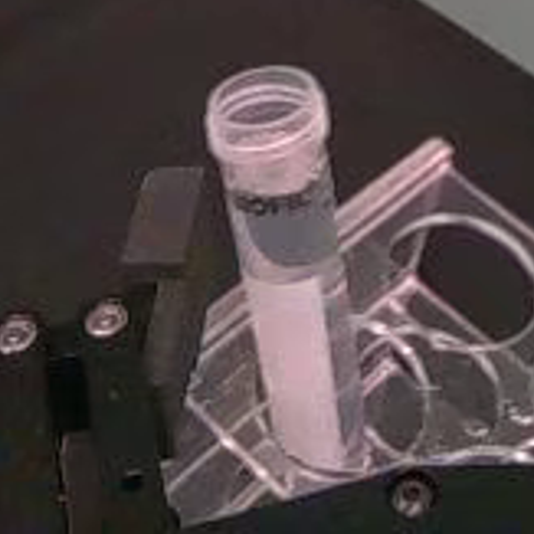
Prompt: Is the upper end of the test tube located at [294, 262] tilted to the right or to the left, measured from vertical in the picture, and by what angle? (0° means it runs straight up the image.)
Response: left by 10 deg

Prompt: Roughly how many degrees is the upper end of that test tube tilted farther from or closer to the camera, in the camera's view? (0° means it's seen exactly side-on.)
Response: closer by 41 deg

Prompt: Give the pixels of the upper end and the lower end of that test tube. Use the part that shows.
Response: [260, 68] and [331, 475]

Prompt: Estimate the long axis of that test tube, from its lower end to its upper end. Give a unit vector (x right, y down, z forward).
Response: [-0.16, -0.75, -0.64]

